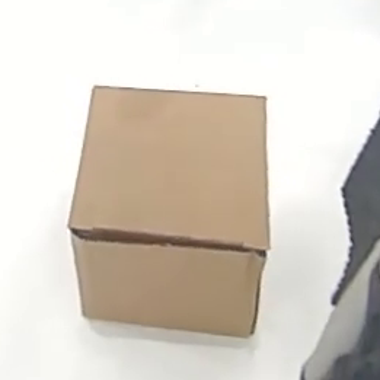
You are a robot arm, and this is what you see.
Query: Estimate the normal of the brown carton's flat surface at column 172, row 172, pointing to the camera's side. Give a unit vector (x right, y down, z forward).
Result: [0.04, -0.53, -0.85]
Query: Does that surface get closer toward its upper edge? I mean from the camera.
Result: No.
